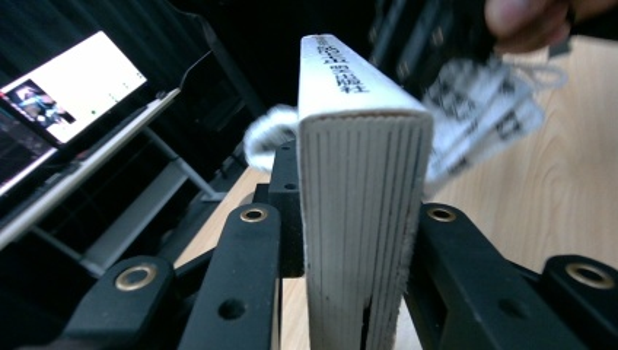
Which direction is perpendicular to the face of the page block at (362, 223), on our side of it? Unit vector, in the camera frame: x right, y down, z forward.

(-0.03, 0.46, -0.89)

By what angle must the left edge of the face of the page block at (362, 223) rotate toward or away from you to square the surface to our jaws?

Turn it toward me by 2°.

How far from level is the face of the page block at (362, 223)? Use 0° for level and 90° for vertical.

83°.

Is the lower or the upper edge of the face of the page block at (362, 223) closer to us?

Upper.

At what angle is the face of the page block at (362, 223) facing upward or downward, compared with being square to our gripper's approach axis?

Down by 10°.

